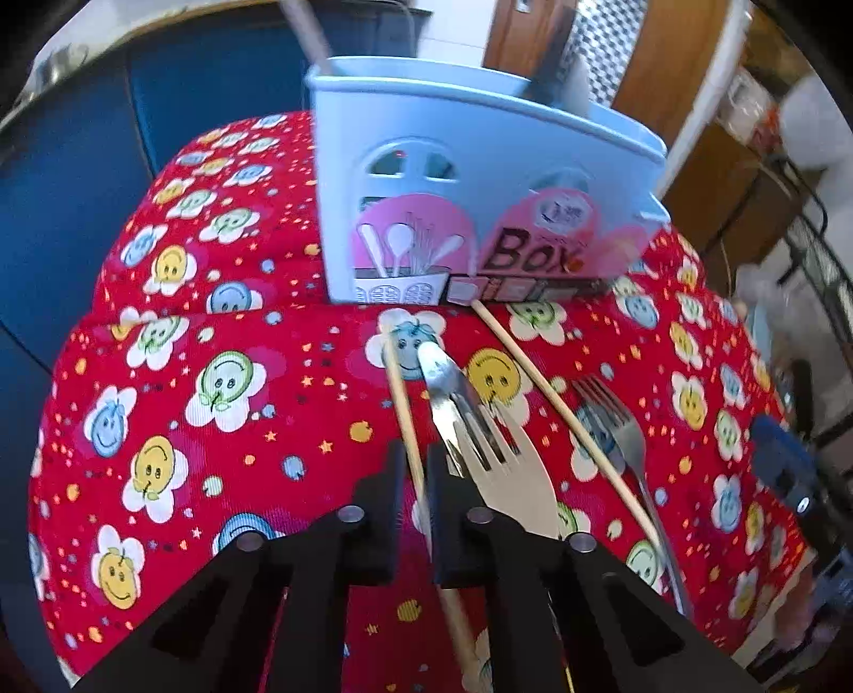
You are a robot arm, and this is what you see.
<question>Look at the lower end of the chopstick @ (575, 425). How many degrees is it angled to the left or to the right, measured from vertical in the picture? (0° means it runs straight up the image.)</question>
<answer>to the right by 37°</answer>
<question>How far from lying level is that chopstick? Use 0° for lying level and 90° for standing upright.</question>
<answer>0°</answer>
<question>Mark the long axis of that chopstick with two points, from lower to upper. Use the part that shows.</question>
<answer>(664, 554) and (472, 301)</answer>
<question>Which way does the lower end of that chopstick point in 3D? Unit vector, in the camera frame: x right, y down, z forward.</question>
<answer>x=0.57, y=0.73, z=-0.37</answer>
